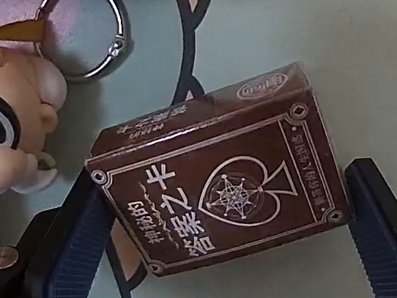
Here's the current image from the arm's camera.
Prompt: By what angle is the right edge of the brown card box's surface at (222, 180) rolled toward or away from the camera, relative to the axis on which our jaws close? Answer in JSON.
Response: {"direction": "toward", "degrees": 4}

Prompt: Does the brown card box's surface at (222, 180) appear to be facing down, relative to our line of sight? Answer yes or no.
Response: Yes

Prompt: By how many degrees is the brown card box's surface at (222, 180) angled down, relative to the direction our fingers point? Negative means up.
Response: -3

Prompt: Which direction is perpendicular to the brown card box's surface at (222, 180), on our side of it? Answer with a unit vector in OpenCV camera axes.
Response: (-0.14, 0.40, -0.91)

